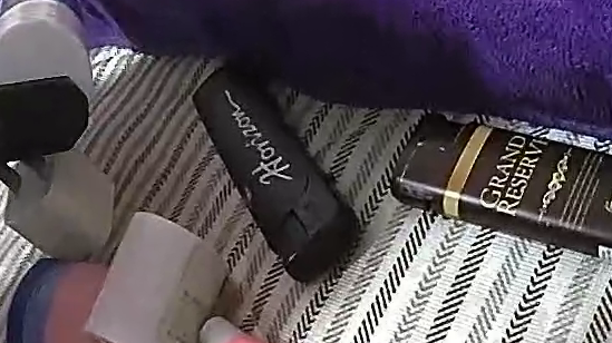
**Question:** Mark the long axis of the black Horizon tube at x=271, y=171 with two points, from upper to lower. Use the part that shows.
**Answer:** x=211, y=70 and x=338, y=268

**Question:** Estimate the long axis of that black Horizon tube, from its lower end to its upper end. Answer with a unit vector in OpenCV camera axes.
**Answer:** [-0.43, -0.56, 0.71]

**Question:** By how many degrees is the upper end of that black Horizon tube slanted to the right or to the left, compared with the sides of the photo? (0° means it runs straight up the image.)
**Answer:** 33° to the left

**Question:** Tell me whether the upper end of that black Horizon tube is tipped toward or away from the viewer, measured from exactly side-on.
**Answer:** away from the viewer

